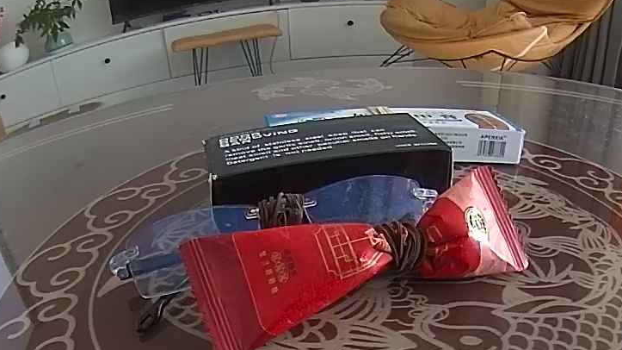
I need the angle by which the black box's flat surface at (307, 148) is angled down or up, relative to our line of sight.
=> Up by 69°
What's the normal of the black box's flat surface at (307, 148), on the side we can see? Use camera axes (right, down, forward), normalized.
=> [-0.07, -0.91, -0.40]
